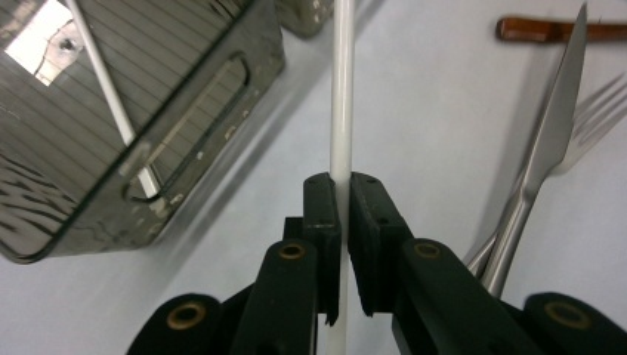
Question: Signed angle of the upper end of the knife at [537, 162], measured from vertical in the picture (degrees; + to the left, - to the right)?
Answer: -21

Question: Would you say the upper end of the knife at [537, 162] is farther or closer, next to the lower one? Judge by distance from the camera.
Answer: Farther

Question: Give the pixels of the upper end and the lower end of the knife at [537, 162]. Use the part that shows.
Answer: [599, 4] and [488, 292]

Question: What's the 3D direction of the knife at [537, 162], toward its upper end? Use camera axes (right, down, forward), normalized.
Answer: [0.40, -0.91, 0.07]

